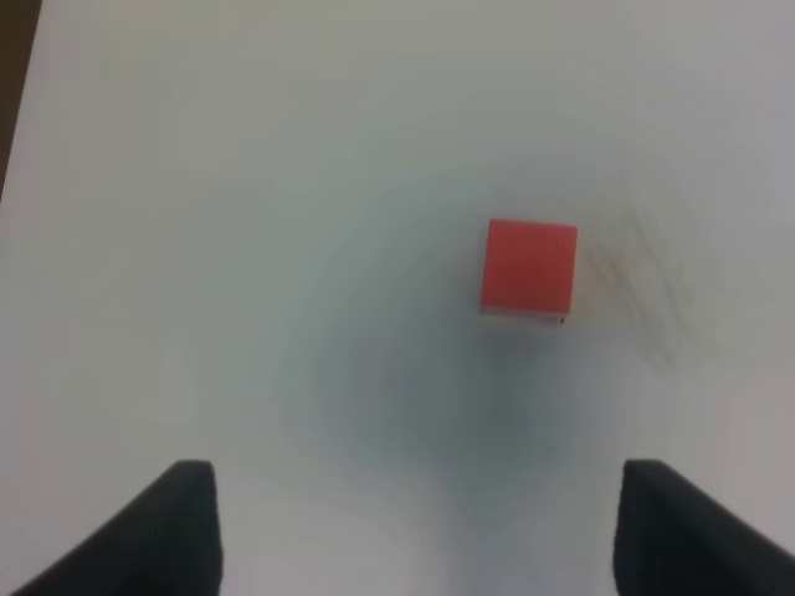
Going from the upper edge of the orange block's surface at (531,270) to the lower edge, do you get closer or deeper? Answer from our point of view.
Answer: closer
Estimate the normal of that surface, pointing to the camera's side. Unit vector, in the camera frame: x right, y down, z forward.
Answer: x=-0.13, y=-0.16, z=-0.98
